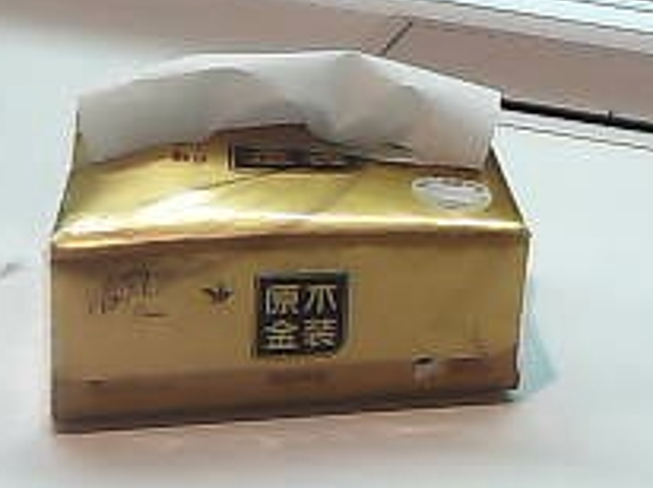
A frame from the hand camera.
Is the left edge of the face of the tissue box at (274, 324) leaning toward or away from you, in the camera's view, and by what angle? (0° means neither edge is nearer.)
Toward me by 6°
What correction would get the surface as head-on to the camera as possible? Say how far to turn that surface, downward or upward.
Turn it upward by 30°
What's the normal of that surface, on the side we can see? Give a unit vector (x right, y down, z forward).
[0.11, 0.45, -0.89]
